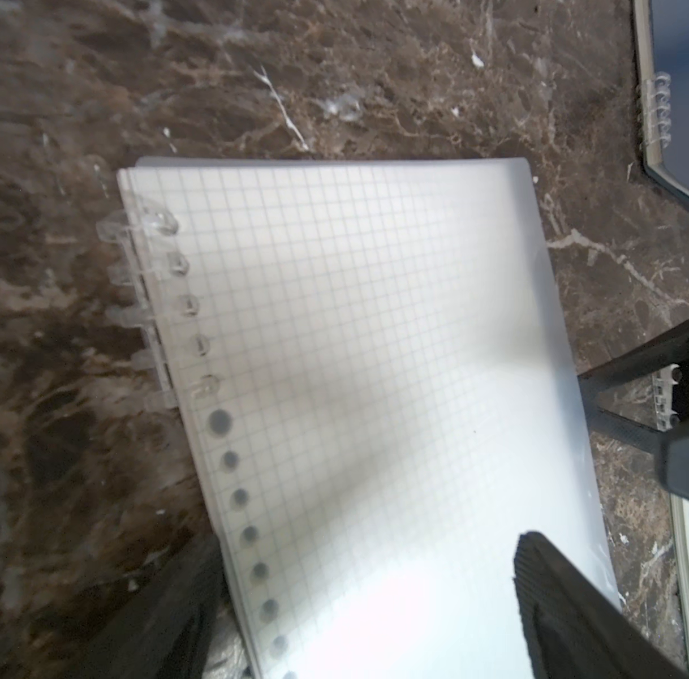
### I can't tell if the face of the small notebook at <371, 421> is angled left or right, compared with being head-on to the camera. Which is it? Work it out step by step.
Normal (right, down, forward): x=0.46, y=-0.09, z=-0.88
Result: right

